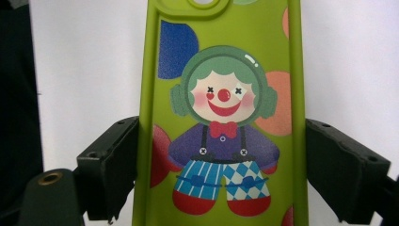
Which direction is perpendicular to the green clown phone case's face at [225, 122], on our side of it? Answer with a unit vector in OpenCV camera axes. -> x=0.01, y=-0.15, z=-0.99
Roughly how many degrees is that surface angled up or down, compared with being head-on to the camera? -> 6 degrees up.
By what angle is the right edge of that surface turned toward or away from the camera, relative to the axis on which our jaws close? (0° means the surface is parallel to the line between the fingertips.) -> 0 degrees.
